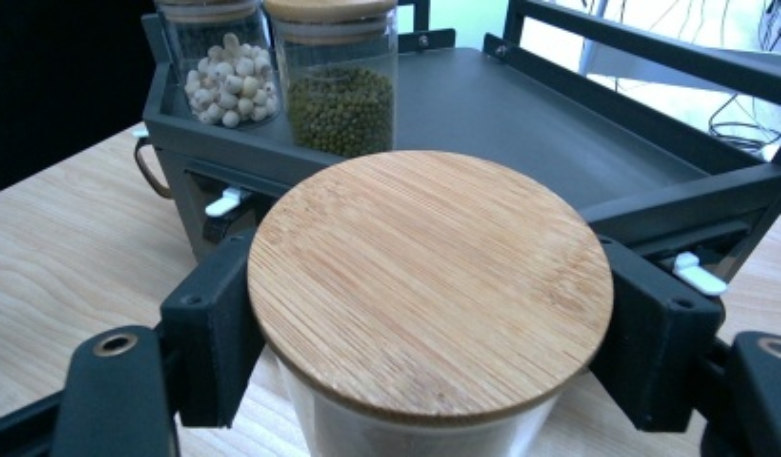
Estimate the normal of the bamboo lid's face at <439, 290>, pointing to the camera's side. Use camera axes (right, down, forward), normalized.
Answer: [0.01, -0.73, -0.69]
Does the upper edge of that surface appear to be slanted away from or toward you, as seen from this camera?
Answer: Away.
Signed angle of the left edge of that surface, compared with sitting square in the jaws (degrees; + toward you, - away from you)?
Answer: -1
